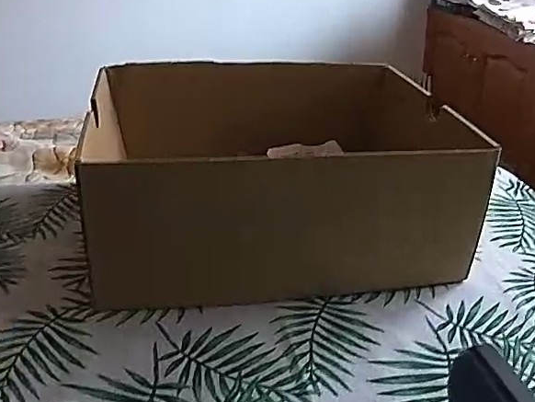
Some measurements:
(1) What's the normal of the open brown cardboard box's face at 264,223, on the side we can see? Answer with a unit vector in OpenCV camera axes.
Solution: (0.20, 0.51, -0.83)
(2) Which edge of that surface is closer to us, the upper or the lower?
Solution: upper
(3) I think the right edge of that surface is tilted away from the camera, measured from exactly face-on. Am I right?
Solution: yes
